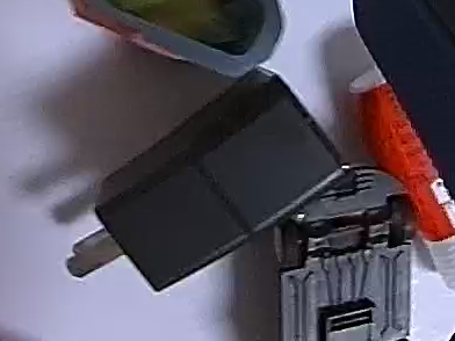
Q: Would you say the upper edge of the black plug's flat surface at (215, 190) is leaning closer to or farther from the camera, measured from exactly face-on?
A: Closer to the camera
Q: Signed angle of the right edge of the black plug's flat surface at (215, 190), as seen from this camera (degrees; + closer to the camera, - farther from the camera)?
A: -5
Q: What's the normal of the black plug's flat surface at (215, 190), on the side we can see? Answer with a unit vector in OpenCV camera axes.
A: (0.11, 0.25, -0.96)
